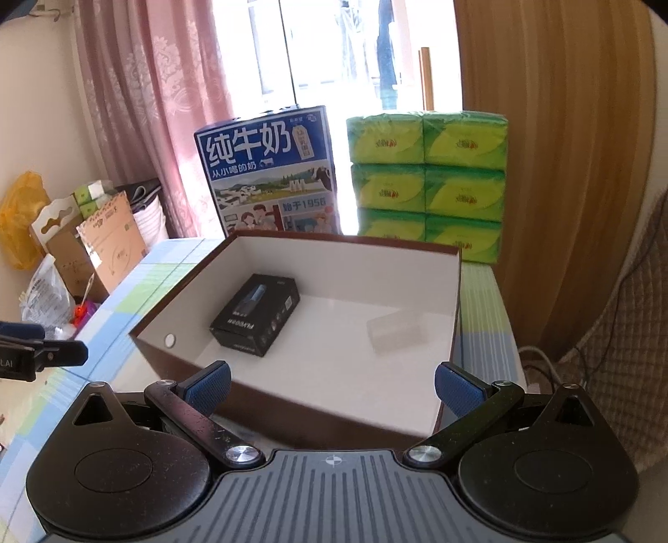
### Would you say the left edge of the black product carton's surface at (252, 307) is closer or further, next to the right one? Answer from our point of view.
further

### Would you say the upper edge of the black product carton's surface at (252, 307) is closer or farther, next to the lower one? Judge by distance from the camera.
farther

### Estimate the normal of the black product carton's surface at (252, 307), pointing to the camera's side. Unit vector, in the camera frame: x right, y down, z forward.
(-0.12, -0.80, -0.58)

